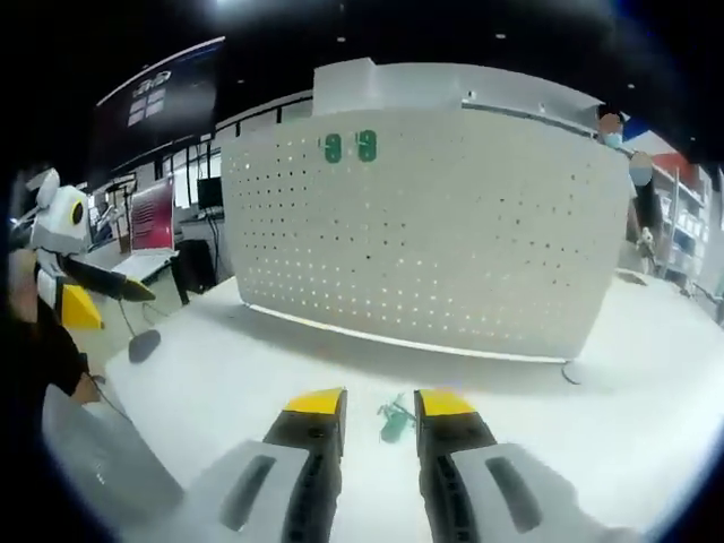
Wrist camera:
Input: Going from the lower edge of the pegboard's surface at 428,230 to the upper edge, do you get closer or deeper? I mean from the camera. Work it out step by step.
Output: Normal (right, down, forward): [-0.35, 0.37, -0.86]
Result: closer
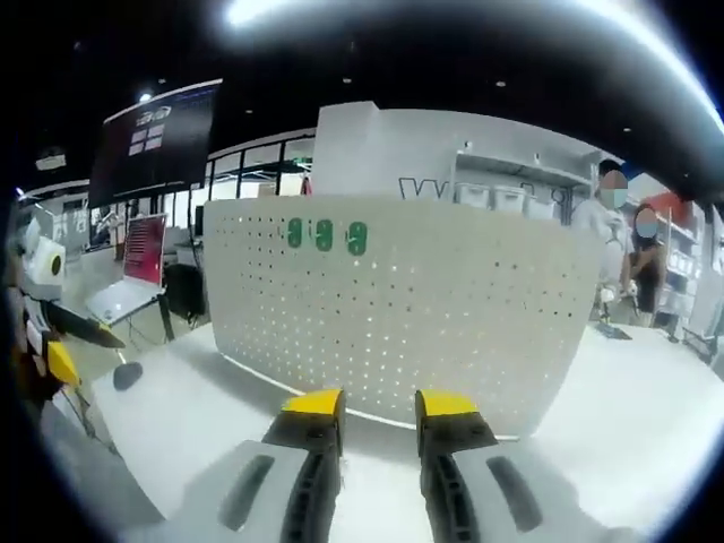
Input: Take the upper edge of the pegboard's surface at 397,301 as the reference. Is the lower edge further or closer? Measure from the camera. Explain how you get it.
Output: Normal (right, down, forward): [-0.35, 0.20, -0.92]
Result: further
